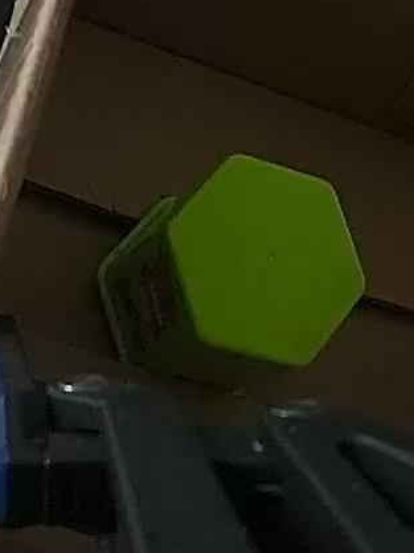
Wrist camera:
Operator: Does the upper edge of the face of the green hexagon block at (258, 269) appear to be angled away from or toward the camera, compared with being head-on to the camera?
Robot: Away
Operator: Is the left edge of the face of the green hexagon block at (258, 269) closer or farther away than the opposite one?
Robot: Closer
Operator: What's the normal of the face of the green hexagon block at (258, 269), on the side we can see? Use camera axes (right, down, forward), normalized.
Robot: [0.35, -0.32, -0.88]
